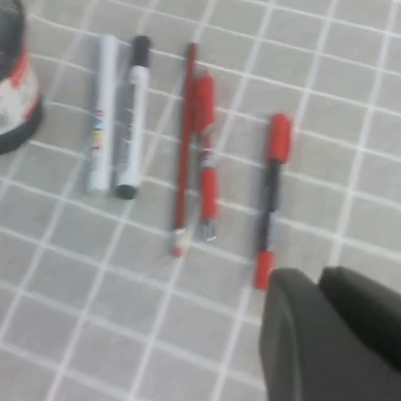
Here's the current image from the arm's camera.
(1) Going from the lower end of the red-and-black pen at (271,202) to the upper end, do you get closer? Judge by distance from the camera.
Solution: nope
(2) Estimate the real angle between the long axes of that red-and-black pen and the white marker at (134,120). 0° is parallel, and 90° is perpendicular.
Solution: 7 degrees
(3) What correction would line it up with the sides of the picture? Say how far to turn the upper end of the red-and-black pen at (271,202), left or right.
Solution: turn it 7 degrees left
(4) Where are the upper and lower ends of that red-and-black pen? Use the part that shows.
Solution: (282,114) and (260,289)
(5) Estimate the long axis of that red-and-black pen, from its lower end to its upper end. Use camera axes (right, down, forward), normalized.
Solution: (0.15, -0.90, 0.41)
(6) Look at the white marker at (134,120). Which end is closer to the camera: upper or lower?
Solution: lower
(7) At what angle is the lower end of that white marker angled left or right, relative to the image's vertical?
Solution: 6 degrees left
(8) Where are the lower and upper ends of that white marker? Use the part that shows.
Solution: (125,199) and (144,36)
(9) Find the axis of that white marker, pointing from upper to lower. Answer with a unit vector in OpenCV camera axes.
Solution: (-0.04, 0.89, -0.44)
